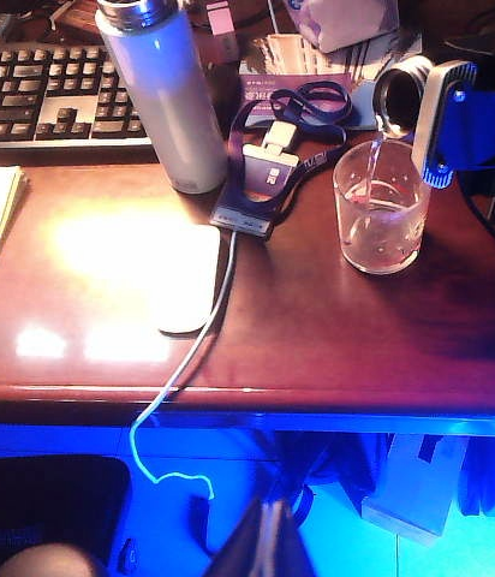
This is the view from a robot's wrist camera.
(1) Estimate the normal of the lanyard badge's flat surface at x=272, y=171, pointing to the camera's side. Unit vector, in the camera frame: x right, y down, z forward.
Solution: (-0.19, -0.47, -0.86)
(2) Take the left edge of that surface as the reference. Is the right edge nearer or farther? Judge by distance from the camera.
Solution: Nearer
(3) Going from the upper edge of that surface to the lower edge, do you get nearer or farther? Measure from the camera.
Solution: Nearer
